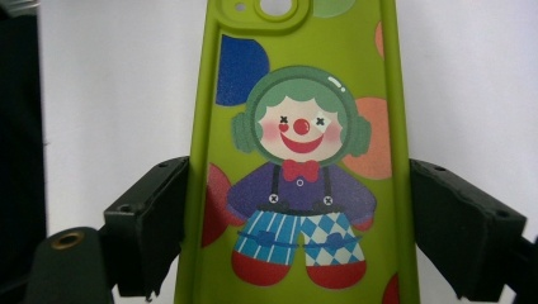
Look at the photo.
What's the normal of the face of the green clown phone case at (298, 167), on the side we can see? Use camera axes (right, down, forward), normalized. x=0.00, y=-0.25, z=-0.97
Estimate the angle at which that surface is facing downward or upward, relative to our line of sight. upward by 11°
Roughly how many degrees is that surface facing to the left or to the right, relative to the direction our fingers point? 0°
